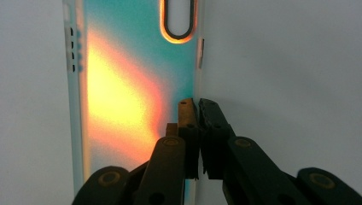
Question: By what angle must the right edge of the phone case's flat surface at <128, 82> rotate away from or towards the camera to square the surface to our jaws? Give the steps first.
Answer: Normal (right, down, forward): x=-0.05, y=0.15, z=-0.99
Line between the fingertips: x=1.00, y=0.01, z=0.01
Result: turn it away from the camera by 3 degrees

